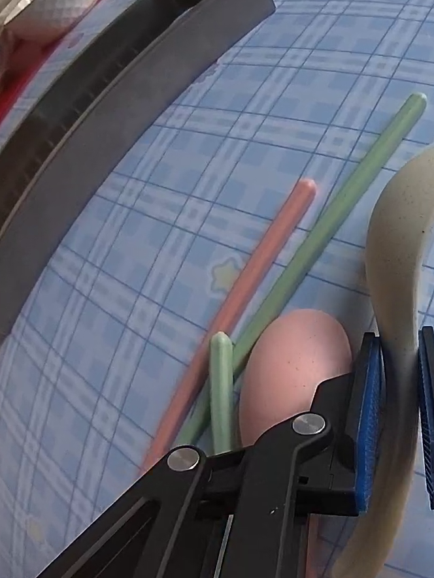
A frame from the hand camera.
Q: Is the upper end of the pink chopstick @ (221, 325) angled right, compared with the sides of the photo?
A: yes
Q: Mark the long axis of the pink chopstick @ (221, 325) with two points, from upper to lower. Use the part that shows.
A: (313, 180) and (144, 475)
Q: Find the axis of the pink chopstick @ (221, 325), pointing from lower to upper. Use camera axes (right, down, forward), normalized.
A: [0.53, -0.85, -0.04]
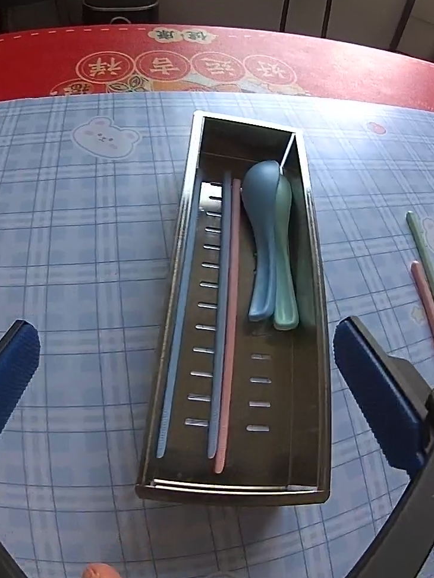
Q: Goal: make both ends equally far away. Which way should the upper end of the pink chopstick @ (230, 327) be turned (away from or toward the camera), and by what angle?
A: turn it 25 degrees toward the camera
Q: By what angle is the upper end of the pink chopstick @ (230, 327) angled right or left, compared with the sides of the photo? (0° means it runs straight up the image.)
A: 3 degrees right
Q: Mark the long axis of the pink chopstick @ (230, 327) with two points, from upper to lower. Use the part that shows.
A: (236, 178) and (219, 473)
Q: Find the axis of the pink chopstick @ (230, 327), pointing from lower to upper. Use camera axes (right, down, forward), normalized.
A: [0.06, -0.89, 0.45]
